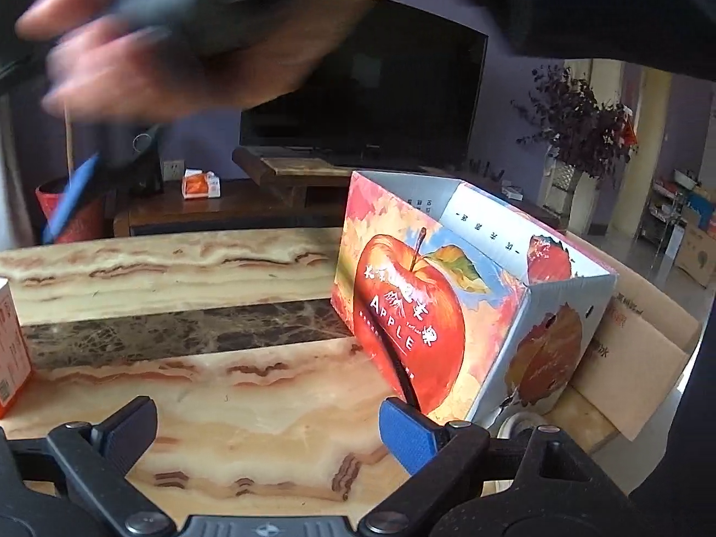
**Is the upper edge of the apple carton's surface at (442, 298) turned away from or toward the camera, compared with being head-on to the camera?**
Toward the camera

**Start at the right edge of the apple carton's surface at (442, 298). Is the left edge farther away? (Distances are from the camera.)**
Yes

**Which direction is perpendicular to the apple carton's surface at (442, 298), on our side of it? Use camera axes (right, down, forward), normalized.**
[-0.84, 0.09, -0.53]

